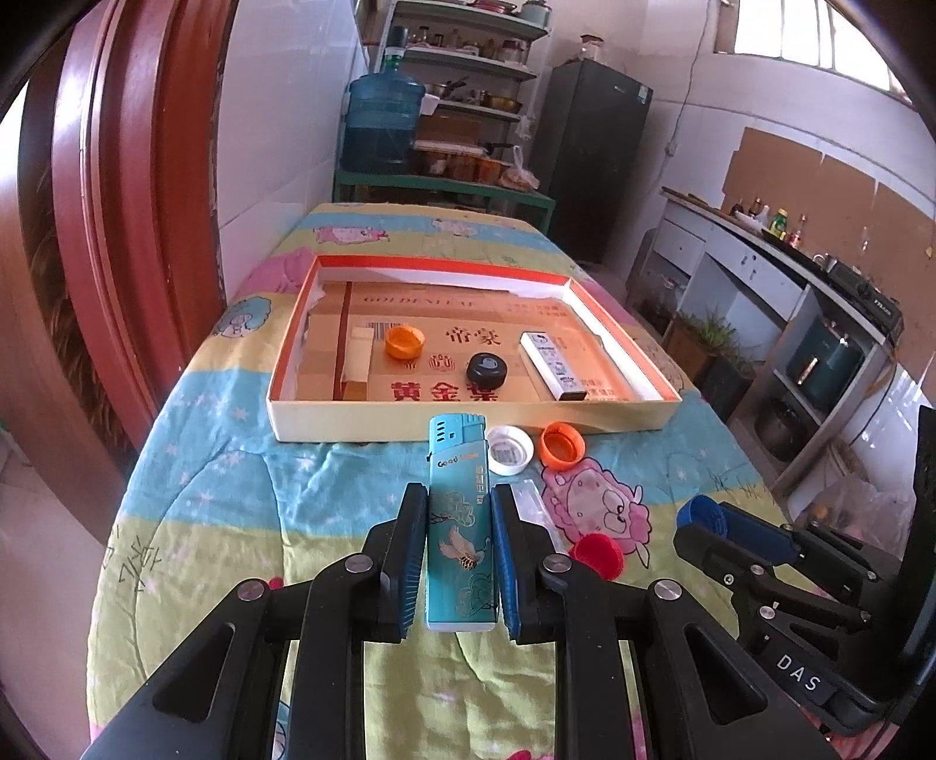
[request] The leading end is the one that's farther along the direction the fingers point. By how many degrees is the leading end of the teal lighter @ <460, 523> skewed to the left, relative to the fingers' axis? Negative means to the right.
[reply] 2
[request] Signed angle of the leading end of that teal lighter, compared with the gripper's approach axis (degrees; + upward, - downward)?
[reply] 35
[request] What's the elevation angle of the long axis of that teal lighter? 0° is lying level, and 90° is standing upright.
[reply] 8°
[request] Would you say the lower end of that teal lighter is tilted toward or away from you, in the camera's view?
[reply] toward
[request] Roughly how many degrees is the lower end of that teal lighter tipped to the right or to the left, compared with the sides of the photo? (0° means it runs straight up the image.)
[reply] 2° right
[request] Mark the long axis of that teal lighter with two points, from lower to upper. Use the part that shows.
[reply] <464, 631> and <456, 415>
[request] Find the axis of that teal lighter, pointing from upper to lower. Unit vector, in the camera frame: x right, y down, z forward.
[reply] (0.05, 0.73, -0.68)
